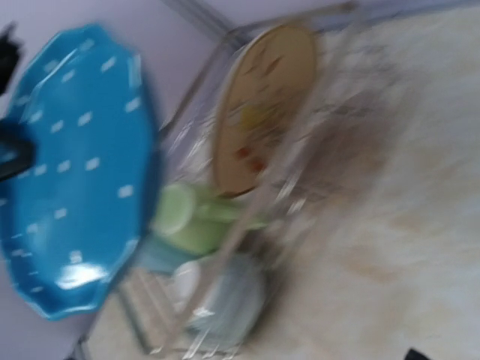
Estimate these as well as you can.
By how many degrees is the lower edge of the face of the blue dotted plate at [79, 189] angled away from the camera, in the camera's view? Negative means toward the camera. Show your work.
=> Normal (right, down, forward): (-0.54, -0.09, -0.83)
Result: -8
